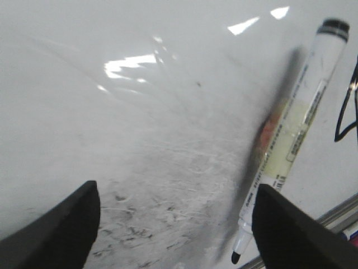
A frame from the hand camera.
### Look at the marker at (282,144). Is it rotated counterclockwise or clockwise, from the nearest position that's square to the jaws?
clockwise

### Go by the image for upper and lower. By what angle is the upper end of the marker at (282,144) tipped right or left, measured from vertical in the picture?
26 deg right

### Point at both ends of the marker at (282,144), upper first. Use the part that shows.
(343,21) and (226,259)

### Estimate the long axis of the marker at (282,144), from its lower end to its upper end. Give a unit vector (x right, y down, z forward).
[0.38, -0.90, -0.19]

